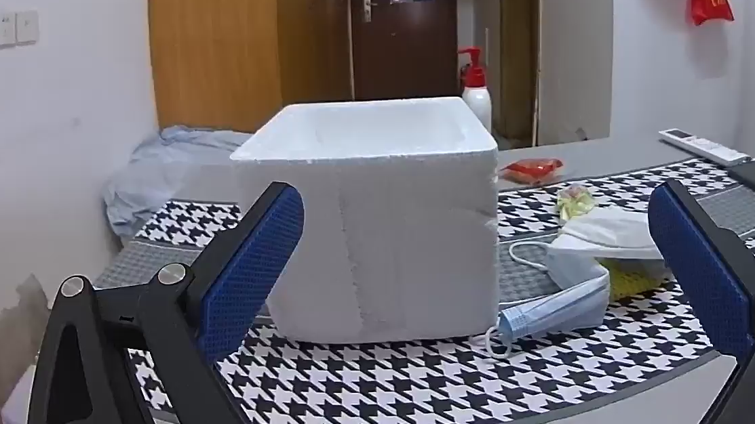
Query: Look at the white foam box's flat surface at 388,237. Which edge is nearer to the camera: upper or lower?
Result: upper
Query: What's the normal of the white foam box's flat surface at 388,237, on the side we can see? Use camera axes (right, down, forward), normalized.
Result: x=-0.02, y=0.46, z=-0.89
